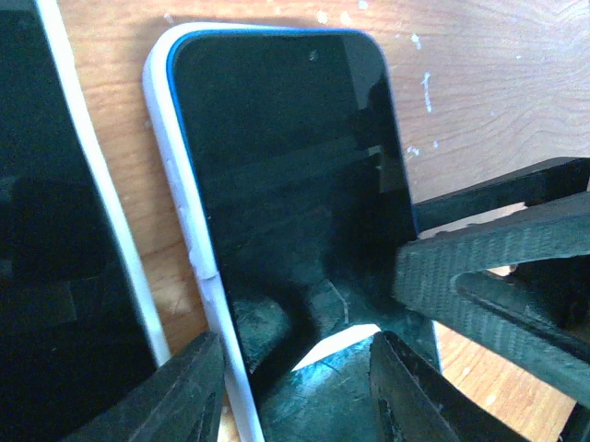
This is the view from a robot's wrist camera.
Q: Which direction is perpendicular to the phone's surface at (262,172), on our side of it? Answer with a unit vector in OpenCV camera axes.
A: [0.55, 0.00, -0.83]
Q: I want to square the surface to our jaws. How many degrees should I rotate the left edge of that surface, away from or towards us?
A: turn it 34 deg away from us
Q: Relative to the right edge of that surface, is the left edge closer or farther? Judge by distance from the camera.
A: closer
